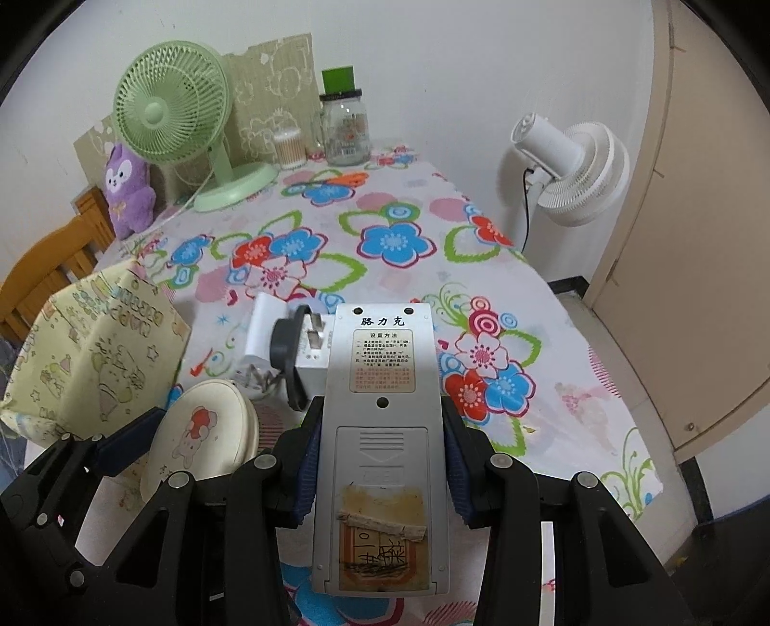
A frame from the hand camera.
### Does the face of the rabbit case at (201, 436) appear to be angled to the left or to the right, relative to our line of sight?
left

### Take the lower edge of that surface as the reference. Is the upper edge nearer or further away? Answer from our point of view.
further away

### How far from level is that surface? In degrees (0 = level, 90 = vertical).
11°

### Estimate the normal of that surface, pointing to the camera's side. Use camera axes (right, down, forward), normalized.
(-0.25, -0.68, -0.69)

